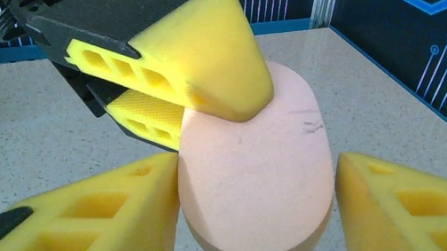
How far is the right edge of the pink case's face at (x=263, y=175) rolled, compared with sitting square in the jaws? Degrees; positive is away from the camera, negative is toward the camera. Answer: 0
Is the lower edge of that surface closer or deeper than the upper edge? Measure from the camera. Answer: Closer
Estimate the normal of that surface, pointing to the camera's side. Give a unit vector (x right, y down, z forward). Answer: (-0.09, -0.49, -0.86)
